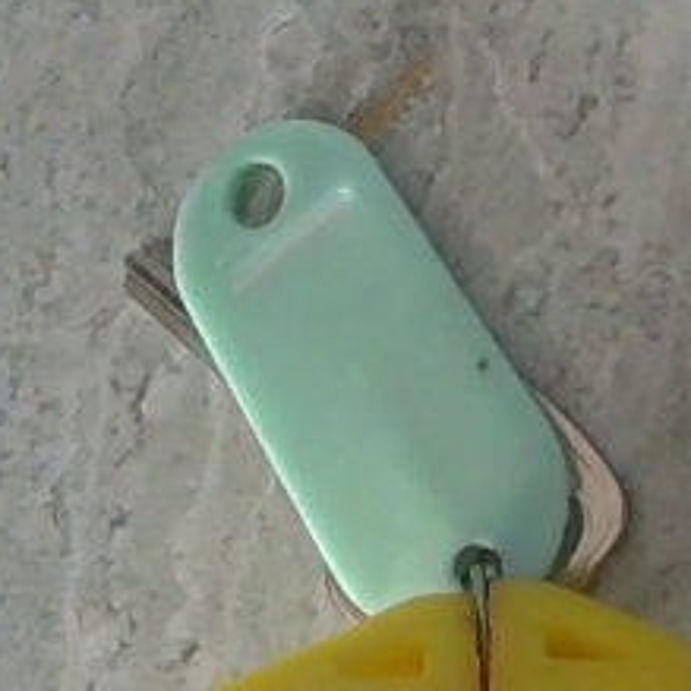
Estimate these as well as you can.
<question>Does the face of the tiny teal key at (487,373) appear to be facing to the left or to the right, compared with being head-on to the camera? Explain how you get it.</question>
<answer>Normal (right, down, forward): x=-0.34, y=-0.13, z=-0.93
Result: Left</answer>
